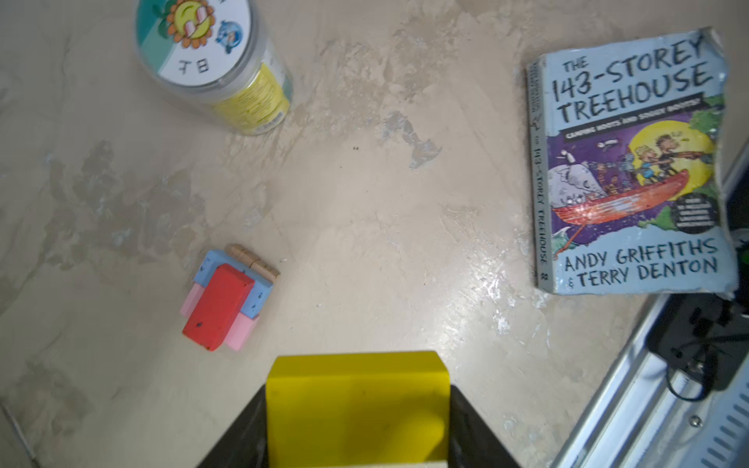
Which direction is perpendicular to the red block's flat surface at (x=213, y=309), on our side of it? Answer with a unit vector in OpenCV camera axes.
x=0.02, y=0.03, z=-1.00
